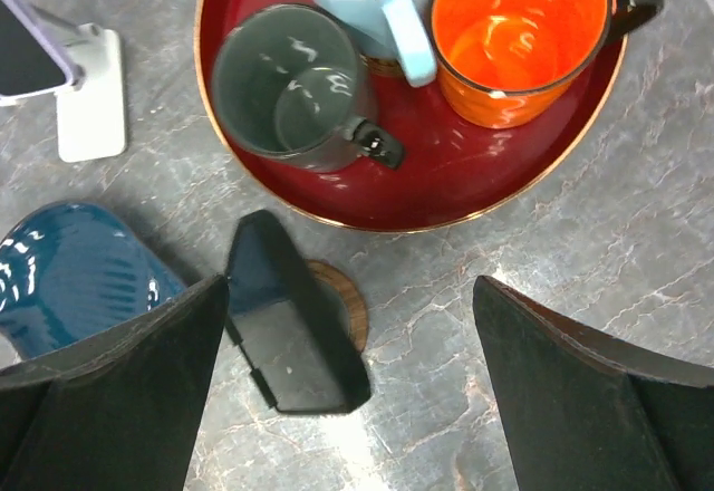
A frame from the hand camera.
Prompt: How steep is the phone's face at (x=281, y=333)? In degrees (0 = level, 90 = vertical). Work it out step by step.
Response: Normal (right, down, forward): (-0.79, 0.41, -0.45)
Up: (-0.21, 0.01, -0.98)
Result: 53°.

